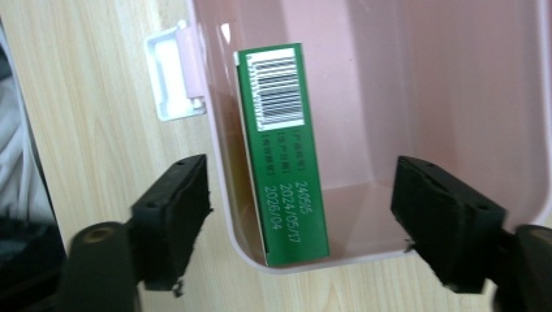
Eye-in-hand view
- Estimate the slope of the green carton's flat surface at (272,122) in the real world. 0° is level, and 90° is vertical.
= 3°.
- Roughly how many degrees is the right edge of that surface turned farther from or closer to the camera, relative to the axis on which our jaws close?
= 0°.
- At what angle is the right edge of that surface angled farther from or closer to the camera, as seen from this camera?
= 0°.
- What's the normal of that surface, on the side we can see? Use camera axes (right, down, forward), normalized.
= x=0.01, y=0.15, z=-0.99
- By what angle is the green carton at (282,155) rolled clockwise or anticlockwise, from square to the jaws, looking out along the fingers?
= 9° anticlockwise.
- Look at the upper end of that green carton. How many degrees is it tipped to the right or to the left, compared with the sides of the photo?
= 8° left.
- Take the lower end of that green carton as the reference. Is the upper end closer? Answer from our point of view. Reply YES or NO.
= YES
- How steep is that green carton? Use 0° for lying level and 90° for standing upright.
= 3°.
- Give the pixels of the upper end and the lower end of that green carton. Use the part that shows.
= (265,46) and (298,263)
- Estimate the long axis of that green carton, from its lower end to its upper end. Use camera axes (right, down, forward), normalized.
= x=-0.15, y=-0.97, z=-0.17
